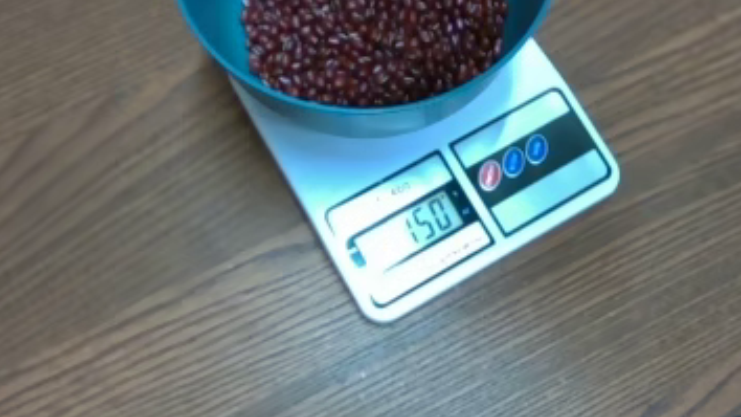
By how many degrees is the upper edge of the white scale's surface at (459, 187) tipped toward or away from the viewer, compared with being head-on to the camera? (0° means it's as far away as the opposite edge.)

15° away from the viewer

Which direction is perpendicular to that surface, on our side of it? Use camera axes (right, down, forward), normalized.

x=0.03, y=-0.23, z=-0.97

